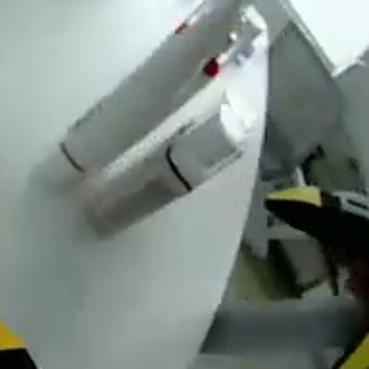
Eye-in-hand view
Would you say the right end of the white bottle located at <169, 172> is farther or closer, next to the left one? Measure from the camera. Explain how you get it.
Ends: right <244, 120>; left <90, 219>
Axis, left to right (right, down, forward): x=0.81, y=-0.43, z=-0.40
Result: closer
